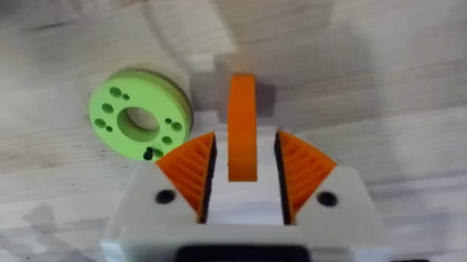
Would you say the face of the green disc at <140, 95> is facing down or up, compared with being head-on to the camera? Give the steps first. Normal (right, down, forward): (-0.05, 0.55, -0.84)
Result: Down
